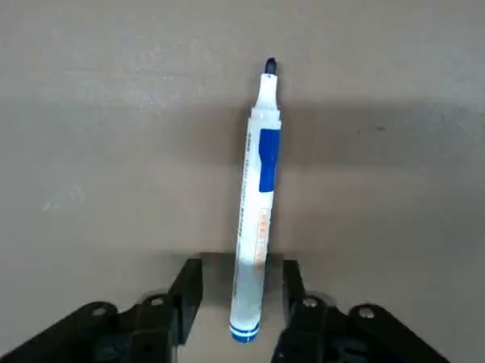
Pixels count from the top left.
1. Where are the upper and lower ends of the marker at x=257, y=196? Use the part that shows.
x=269, y=58 and x=244, y=342
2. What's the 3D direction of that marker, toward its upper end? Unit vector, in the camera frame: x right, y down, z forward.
x=0.08, y=-0.98, z=-0.17
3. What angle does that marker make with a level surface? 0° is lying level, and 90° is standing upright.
2 degrees
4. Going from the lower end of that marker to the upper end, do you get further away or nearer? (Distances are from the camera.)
nearer
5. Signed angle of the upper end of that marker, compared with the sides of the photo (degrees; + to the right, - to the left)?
5
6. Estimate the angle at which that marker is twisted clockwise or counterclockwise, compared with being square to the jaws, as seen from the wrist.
5 degrees clockwise
